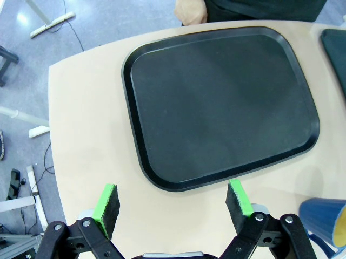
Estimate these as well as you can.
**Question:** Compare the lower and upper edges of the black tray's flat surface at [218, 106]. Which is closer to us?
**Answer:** The lower edge.

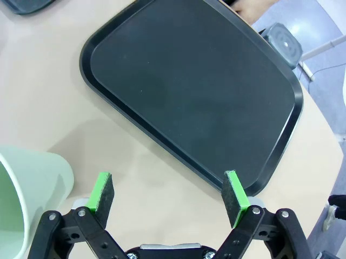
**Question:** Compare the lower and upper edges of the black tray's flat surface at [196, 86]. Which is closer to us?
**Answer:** The lower edge.

